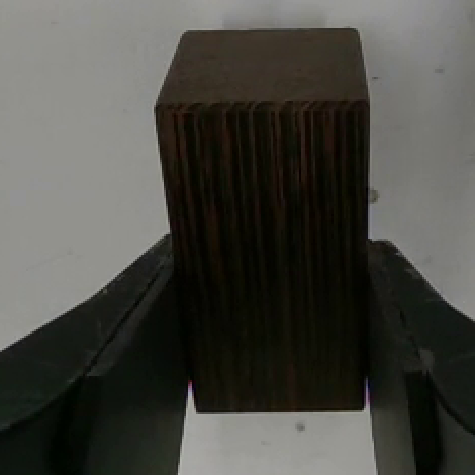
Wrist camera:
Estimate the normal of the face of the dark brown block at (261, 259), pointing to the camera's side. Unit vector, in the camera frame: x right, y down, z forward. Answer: x=-0.11, y=0.55, z=-0.83
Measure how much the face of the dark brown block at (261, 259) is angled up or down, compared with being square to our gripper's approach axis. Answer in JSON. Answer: {"direction": "up", "degrees": 23}
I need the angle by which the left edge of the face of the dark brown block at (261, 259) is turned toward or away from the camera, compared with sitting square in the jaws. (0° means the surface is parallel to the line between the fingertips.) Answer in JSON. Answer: {"direction": "away", "degrees": 2}
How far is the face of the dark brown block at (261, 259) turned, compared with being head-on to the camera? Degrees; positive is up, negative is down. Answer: -35
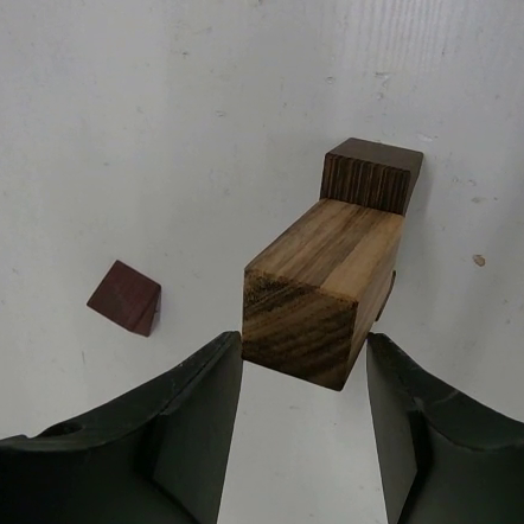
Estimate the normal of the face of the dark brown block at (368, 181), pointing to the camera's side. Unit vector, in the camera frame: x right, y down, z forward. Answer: x=-0.42, y=0.33, z=-0.85
